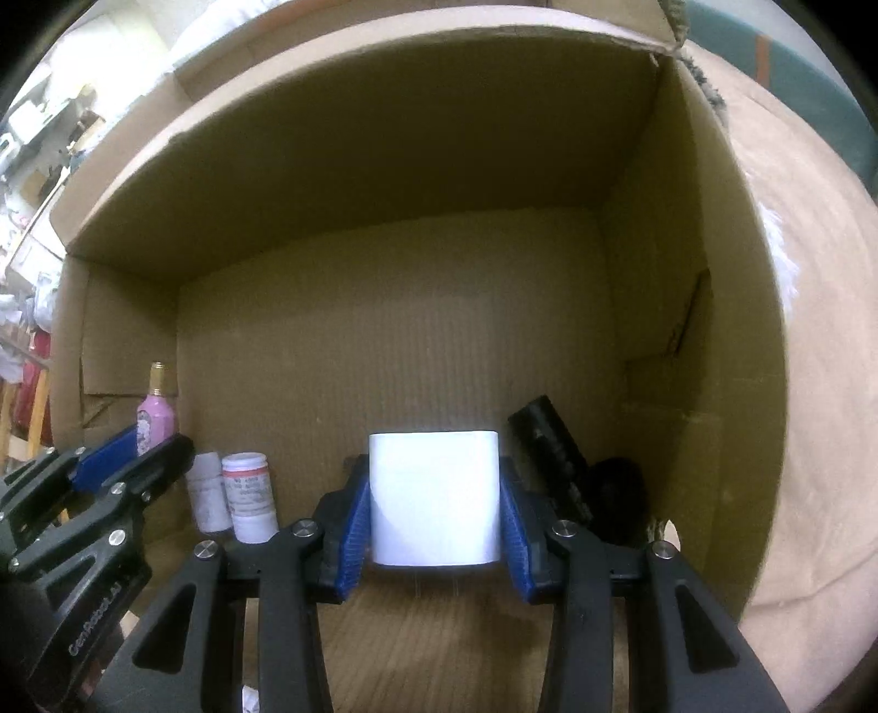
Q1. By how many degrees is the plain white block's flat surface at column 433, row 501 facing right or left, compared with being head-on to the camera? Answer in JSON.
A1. {"direction": "left", "degrees": 5}

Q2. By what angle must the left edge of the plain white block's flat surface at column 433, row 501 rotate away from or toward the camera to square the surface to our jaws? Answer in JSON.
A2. {"turn": "toward", "degrees": 4}

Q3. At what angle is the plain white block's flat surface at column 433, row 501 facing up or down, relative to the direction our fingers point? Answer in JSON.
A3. {"direction": "up", "degrees": 28}

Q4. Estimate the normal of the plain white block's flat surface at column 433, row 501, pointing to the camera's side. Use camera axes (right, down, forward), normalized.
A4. x=-0.06, y=-0.30, z=-0.95

